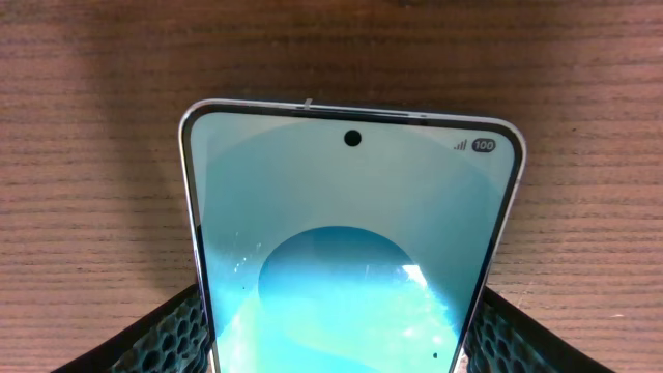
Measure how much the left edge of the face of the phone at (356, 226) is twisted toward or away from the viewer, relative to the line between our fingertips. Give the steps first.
Normal (right, down, forward): x=-0.04, y=0.43, z=-0.90
Line between the fingertips: x=1.00, y=0.01, z=-0.01
Result: Away from the viewer by 1 deg
